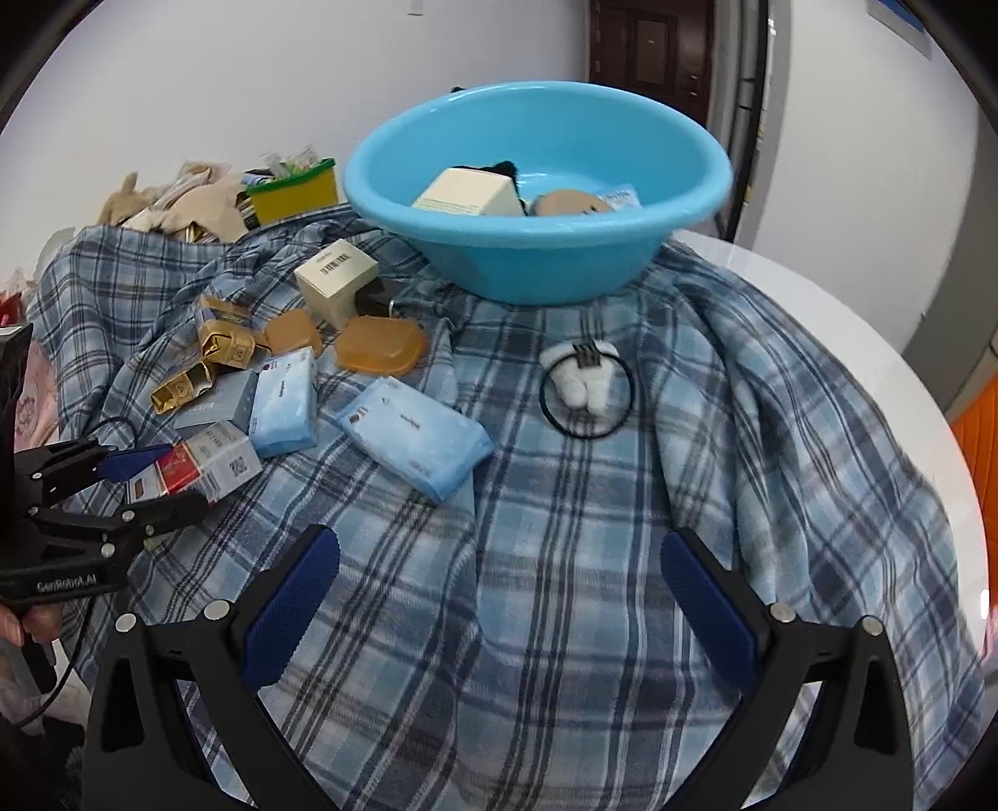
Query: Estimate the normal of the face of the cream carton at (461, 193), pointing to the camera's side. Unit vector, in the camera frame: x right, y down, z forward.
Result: x=-0.28, y=-0.29, z=-0.91
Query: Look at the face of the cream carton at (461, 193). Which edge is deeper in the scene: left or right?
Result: left
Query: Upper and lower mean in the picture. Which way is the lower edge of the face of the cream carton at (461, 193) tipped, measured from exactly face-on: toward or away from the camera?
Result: toward
